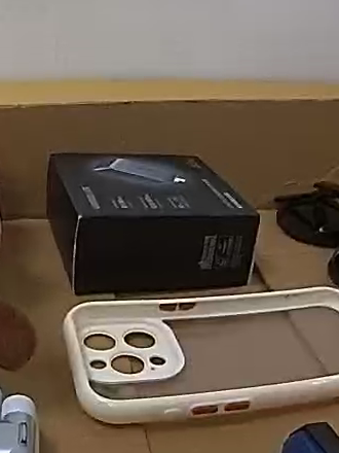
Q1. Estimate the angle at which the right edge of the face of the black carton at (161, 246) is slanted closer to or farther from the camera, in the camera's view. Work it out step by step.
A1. Normal (right, down, forward): x=0.30, y=0.35, z=-0.89
Result: farther by 18°

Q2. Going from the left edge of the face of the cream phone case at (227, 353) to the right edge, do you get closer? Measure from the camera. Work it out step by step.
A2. Normal (right, down, forward): x=0.09, y=-0.91, z=-0.41
Result: no

